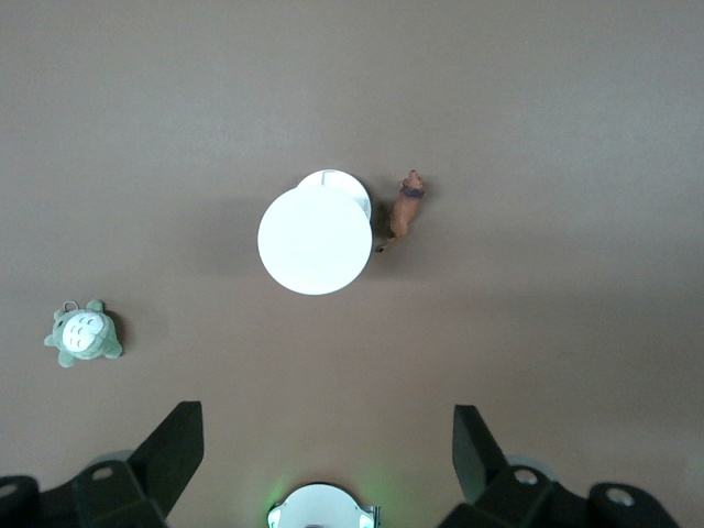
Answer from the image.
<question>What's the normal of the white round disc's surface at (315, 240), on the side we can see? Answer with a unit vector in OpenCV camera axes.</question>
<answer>x=0.02, y=-0.10, z=-0.99</answer>
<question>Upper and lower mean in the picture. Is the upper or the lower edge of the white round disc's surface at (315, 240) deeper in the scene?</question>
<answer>The upper edge</answer>
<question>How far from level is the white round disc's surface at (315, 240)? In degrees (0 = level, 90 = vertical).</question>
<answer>17 degrees</answer>
